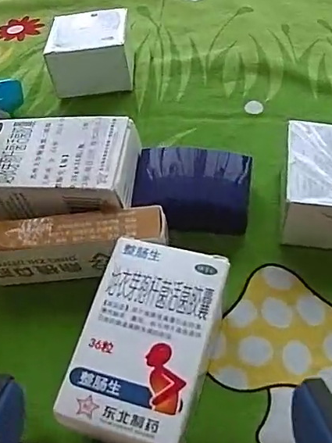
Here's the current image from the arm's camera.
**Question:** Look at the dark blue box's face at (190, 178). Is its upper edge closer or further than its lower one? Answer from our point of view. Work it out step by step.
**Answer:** Normal (right, down, forward): x=-0.10, y=-0.40, z=-0.91
Result: Further

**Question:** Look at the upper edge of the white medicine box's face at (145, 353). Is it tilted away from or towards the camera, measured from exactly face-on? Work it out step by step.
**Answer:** Normal (right, down, forward): x=-0.09, y=-0.54, z=-0.84
Result: Away from the camera

